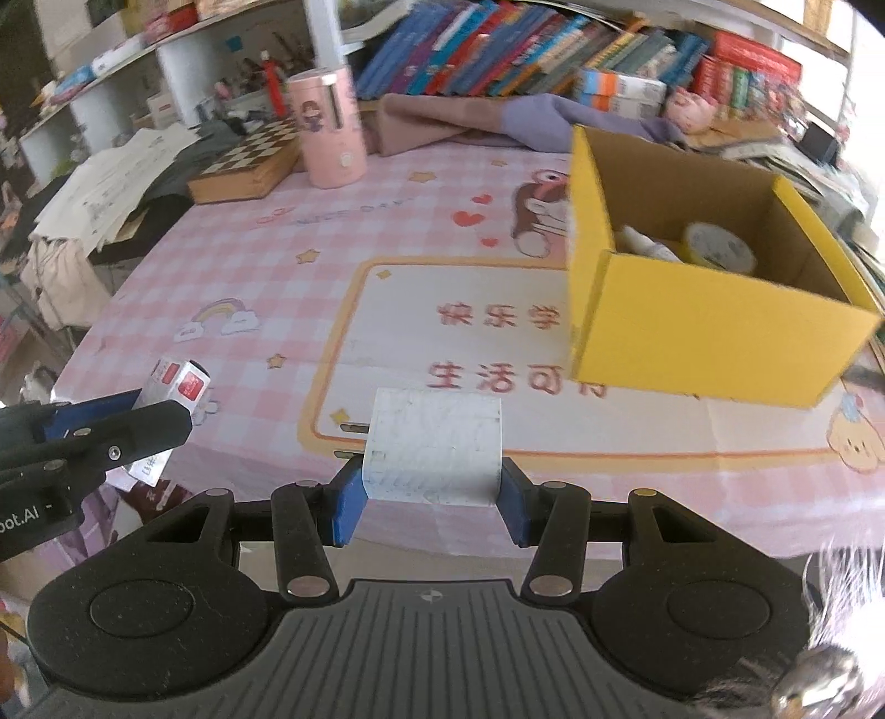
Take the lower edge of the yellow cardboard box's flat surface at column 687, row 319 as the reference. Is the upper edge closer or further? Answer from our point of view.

Closer

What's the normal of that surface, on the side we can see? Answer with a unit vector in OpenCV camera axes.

[-0.19, 0.78, -0.59]

